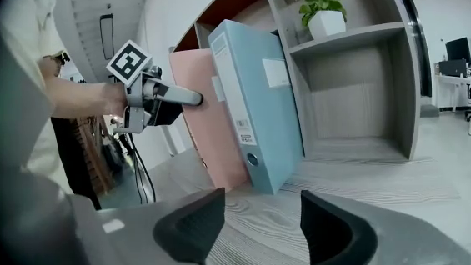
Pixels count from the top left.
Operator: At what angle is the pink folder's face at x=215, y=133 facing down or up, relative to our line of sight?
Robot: Down by 6 degrees.
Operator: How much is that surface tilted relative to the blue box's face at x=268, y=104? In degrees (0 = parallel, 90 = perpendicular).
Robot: 14 degrees.
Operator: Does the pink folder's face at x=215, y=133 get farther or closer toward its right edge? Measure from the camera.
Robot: Farther.
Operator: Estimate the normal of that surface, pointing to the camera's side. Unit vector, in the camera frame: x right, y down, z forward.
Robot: x=0.36, y=0.10, z=-0.93
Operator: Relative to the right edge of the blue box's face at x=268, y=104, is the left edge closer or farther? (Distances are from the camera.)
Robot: Closer.
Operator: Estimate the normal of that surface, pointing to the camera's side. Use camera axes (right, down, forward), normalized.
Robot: x=0.56, y=0.01, z=-0.83
